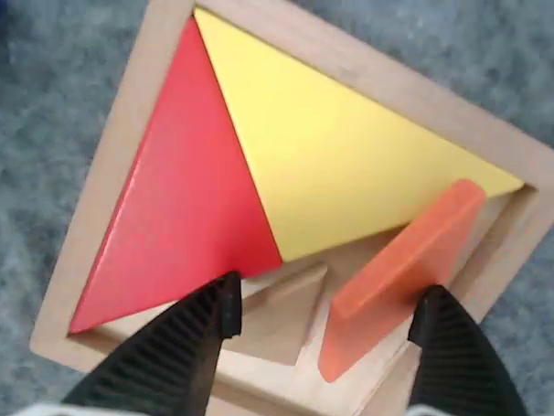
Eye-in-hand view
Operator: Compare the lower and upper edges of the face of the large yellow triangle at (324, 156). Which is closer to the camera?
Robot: upper
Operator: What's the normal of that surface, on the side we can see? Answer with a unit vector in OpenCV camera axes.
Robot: [0.02, 0.26, -0.97]
